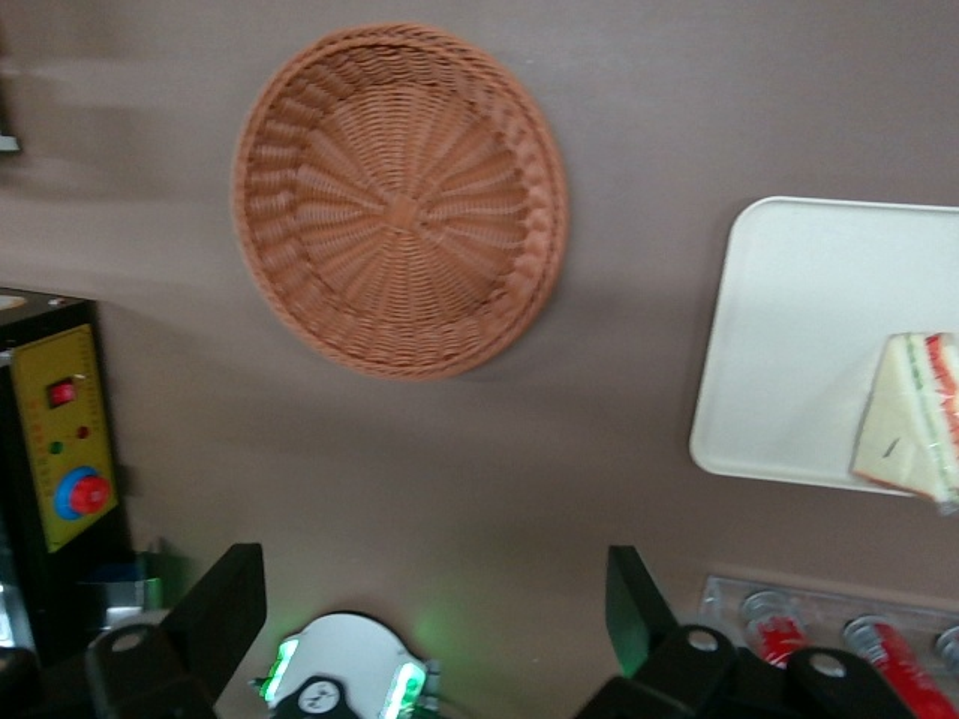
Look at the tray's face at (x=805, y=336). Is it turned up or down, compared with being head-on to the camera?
Down

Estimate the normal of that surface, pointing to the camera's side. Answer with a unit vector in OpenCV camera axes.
(-0.16, 0.33, -0.93)

